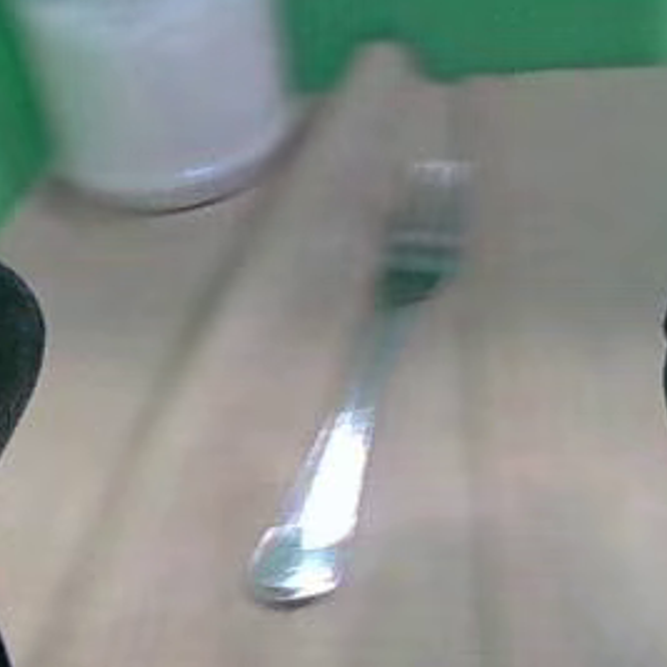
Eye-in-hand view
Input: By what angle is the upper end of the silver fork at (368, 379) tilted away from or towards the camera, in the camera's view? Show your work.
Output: Ends: upper (451, 159); lower (282, 610)
Axis, lower to upper (right, down, forward): x=0.29, y=-0.66, z=0.69
Result: away by 45 degrees
